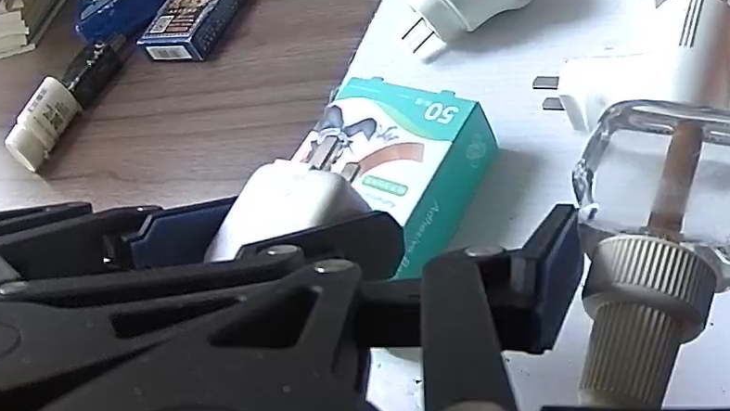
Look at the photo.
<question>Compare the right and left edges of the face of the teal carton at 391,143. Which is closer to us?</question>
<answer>right</answer>
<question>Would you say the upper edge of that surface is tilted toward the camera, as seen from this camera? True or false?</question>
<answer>false</answer>
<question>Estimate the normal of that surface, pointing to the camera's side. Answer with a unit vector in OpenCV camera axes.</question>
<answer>x=-0.42, y=-0.56, z=-0.72</answer>
